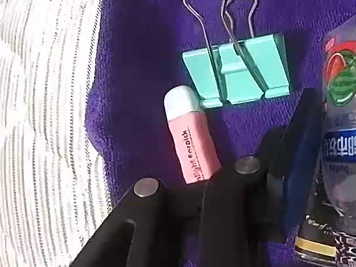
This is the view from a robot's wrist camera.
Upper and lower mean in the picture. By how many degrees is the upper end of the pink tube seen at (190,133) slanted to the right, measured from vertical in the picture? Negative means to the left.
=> -15
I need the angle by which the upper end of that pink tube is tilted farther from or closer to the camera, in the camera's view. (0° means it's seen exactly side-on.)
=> 17 degrees farther
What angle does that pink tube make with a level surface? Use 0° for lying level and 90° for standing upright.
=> 1 degree
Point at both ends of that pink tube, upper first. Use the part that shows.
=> (178,85) and (204,180)
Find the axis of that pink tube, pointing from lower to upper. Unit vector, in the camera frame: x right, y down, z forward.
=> [-0.21, -0.93, 0.30]
